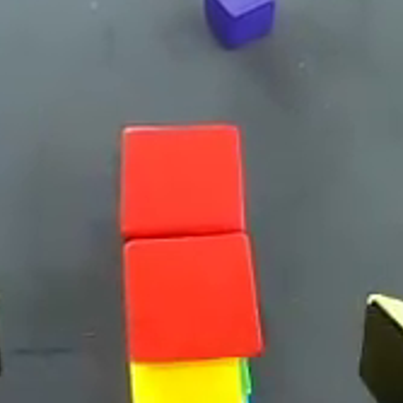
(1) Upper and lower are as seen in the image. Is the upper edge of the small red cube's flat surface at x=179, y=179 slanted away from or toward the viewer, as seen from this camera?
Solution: Away
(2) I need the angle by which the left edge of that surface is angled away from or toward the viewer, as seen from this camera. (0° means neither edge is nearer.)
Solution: Away by 3°
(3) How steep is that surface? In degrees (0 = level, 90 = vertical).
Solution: 1°
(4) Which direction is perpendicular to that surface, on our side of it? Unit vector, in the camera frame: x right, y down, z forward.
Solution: [0.00, -0.36, -0.93]
